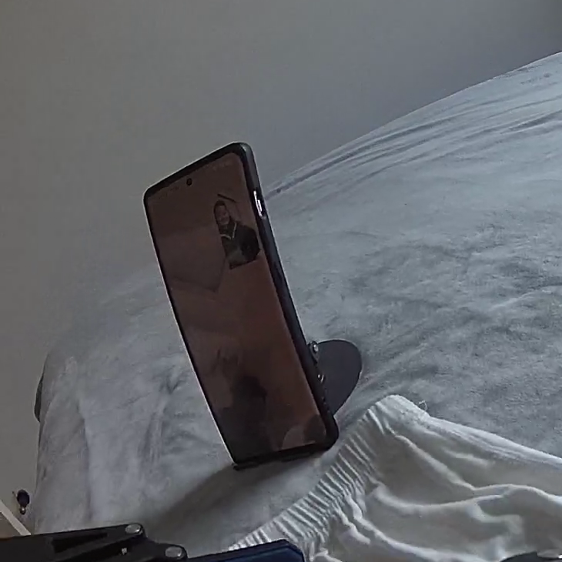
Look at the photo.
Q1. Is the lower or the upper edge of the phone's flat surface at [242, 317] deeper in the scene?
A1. lower

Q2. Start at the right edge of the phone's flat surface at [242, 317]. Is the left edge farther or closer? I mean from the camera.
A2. farther

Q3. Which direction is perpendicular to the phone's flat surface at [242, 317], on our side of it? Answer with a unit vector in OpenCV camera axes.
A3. (-0.48, 0.21, -0.85)

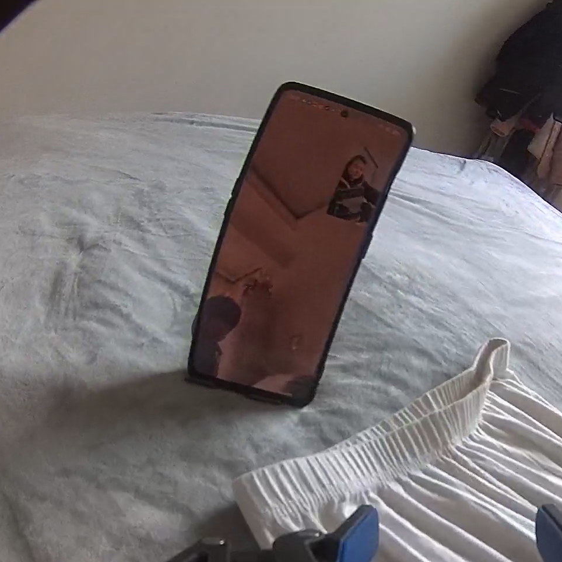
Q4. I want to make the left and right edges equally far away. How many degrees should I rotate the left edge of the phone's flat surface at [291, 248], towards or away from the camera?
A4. turn it towards the camera by 3 degrees

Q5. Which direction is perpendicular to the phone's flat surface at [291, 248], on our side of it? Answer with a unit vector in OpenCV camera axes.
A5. (-0.07, 0.16, -0.98)

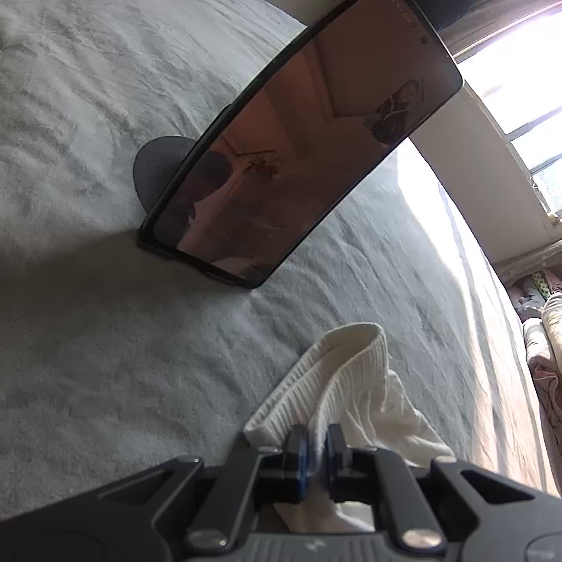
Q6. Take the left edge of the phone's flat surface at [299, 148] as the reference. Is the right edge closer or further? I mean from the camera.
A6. further

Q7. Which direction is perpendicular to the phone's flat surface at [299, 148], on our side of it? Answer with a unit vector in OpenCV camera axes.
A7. (0.31, 0.63, -0.71)

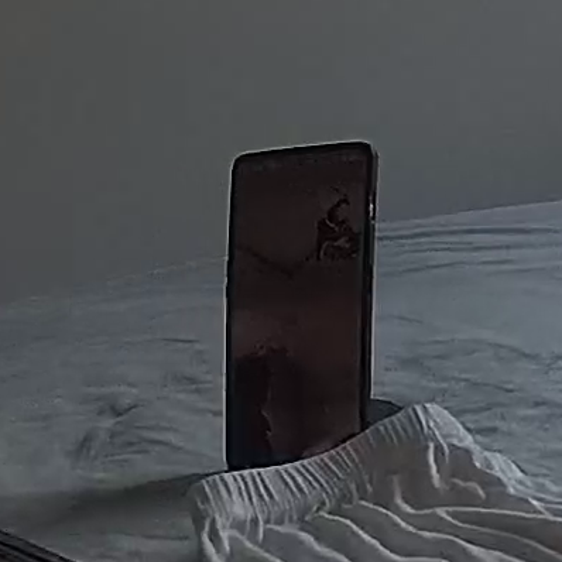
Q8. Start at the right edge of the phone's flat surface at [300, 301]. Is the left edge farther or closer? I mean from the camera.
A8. farther

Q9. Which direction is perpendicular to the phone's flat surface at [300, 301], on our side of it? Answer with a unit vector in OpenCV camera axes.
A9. (-0.42, -0.10, -0.90)

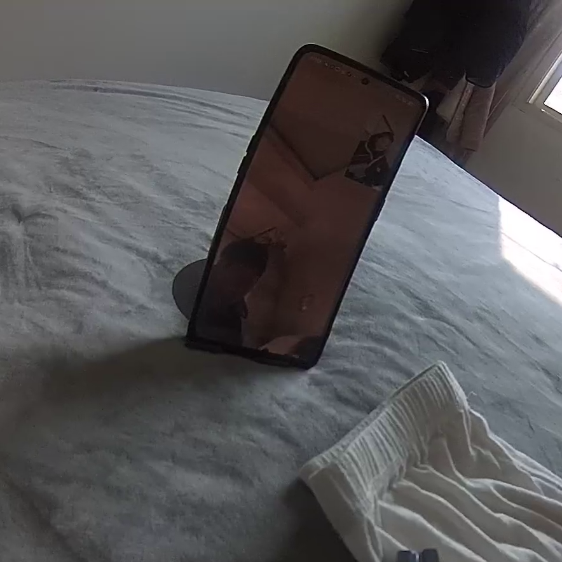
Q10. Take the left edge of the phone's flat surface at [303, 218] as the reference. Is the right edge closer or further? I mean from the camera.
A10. further

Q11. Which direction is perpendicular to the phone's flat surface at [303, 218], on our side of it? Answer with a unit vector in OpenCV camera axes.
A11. (0.20, 0.21, -0.96)

